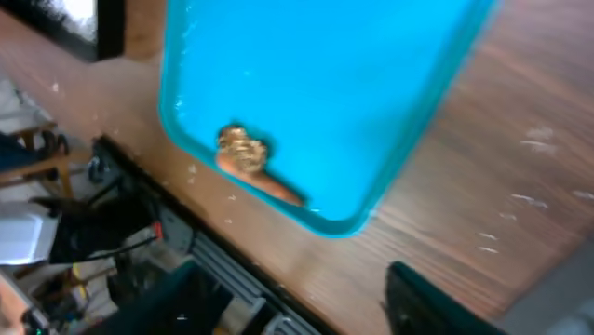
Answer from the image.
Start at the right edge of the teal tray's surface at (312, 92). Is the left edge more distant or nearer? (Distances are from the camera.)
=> More distant
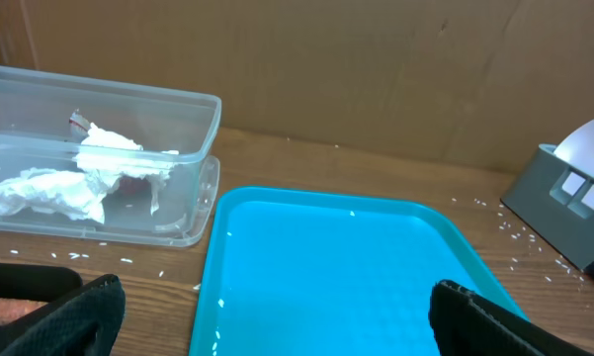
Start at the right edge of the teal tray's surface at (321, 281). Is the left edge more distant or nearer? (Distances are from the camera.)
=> Nearer
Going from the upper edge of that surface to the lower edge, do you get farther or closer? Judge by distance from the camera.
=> Closer
